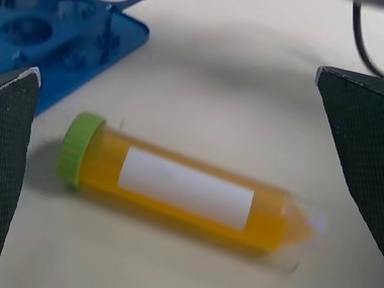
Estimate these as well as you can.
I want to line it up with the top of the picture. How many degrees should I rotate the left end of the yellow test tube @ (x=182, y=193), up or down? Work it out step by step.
Ends: left (x=59, y=149); right (x=320, y=242)
Result: turn it 20 degrees down
